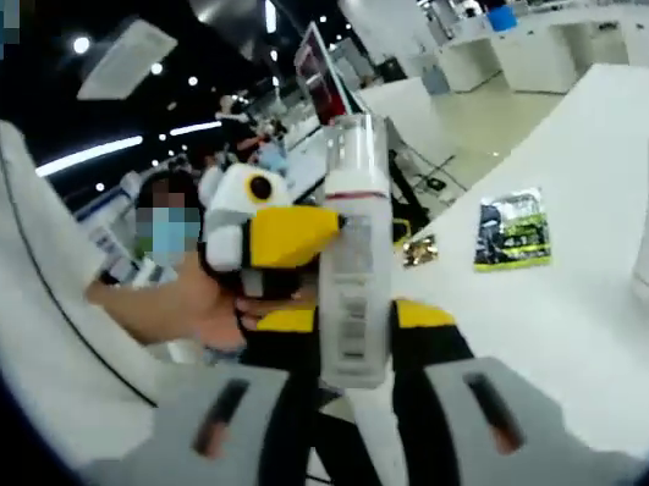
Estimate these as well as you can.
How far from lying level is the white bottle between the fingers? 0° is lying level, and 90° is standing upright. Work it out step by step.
Ends: lower x=353, y=388; upper x=363, y=115
Axis, upper to lower (right, down, forward): x=-0.04, y=1.00, z=0.04
Up: x=-0.58, y=-0.67, z=-0.46
Result: 42 degrees
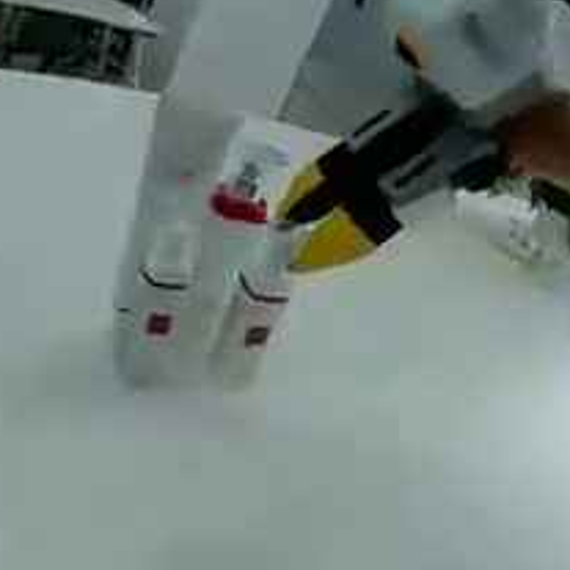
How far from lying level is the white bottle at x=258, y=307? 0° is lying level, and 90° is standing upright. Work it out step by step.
Ends: upper x=291, y=228; lower x=225, y=386
Axis, lower to upper (right, down, forward): x=0.35, y=-0.78, z=-0.52
Up: x=0.36, y=-0.83, z=-0.43
Result: 84 degrees
